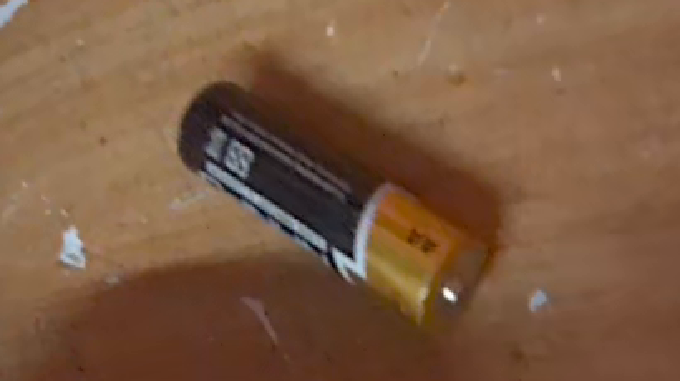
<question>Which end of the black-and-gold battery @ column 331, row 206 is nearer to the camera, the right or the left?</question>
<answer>Right.</answer>
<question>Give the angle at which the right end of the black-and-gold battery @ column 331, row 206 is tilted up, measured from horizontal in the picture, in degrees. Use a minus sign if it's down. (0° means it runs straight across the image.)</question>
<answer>-33</answer>
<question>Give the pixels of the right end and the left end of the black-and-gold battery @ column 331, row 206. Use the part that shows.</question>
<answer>column 469, row 297 and column 186, row 110</answer>
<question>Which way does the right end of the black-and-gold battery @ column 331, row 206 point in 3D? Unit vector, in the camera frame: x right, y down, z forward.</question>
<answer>[0.73, 0.43, -0.53]</answer>
